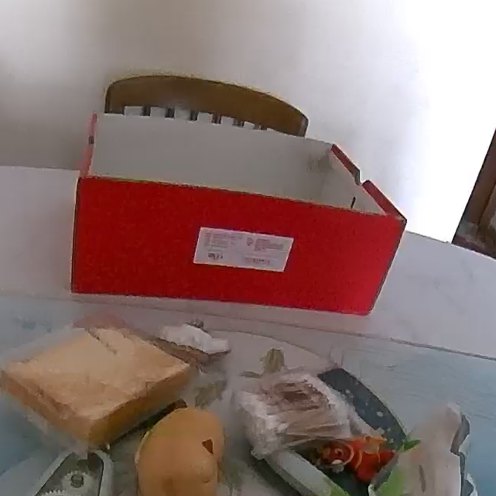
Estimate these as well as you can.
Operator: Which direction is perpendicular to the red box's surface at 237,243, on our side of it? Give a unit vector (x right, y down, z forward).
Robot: (0.16, 0.52, -0.84)
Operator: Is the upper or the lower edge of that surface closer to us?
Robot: the upper edge
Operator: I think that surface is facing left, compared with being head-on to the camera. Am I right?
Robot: nope
